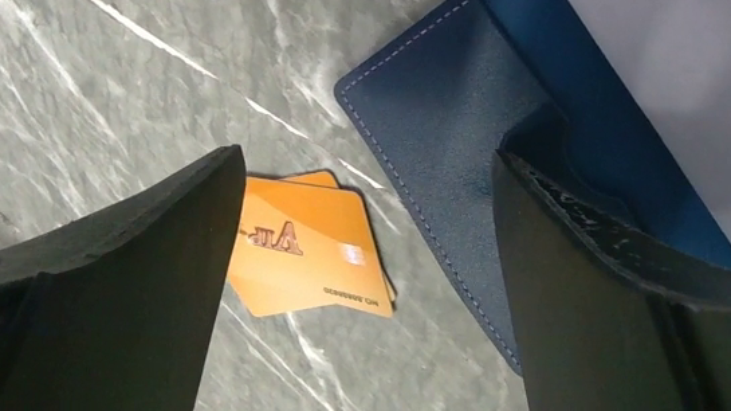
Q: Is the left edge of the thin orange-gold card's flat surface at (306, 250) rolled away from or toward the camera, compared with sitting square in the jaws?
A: Away from the camera
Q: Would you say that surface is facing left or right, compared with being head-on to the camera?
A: Left
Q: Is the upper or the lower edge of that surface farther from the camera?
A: The lower edge
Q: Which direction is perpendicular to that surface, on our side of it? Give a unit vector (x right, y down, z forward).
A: [-0.53, 0.56, -0.64]
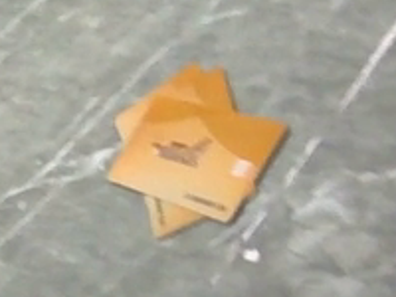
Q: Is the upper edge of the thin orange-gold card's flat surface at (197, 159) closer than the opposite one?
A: No
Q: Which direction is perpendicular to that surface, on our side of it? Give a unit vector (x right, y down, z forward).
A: [-0.51, -0.49, -0.70]
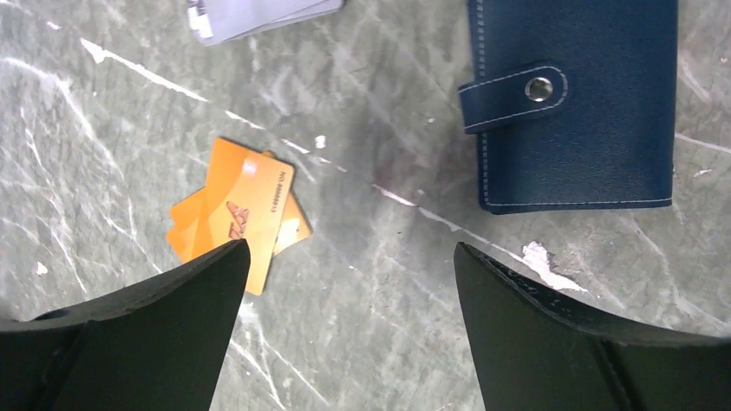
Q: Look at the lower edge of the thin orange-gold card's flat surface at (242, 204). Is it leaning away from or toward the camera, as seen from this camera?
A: Away from the camera
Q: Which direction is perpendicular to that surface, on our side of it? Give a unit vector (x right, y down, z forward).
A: [-0.29, 0.18, -0.94]
